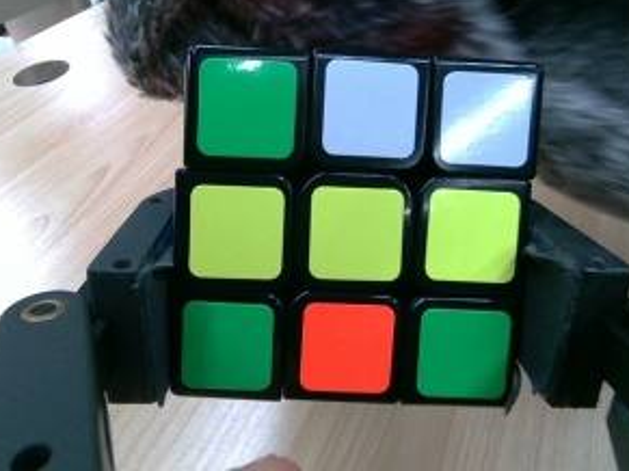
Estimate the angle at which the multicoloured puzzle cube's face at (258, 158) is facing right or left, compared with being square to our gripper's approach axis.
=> left by 1°
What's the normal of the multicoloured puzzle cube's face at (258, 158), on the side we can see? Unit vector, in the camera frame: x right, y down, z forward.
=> x=0.04, y=0.25, z=-0.97
